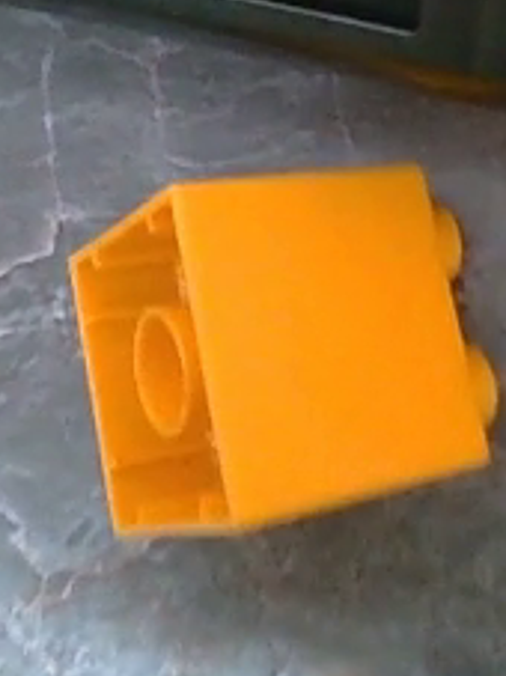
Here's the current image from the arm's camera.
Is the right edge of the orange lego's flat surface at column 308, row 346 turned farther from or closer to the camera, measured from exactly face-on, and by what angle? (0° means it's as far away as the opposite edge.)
Farther from the camera by 29 degrees
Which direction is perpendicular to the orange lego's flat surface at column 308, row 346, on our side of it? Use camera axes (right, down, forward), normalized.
(0.45, -0.14, -0.88)
